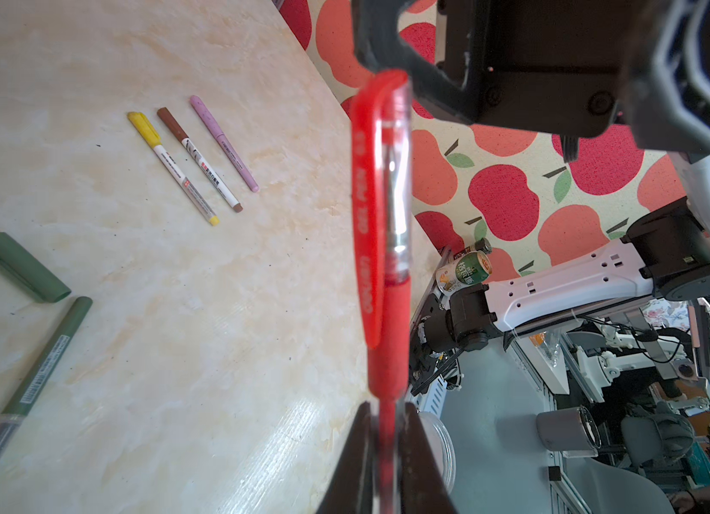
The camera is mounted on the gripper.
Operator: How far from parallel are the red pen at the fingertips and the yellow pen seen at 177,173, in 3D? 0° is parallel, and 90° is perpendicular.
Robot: 36°
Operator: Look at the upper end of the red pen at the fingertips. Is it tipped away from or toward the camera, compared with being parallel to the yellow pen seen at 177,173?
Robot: toward
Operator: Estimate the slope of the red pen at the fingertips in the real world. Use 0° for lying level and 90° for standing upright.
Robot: 36°
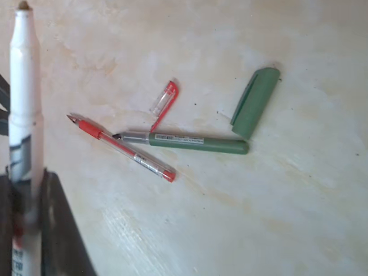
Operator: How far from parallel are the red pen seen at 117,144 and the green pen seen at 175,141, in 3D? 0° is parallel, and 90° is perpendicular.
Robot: 21°
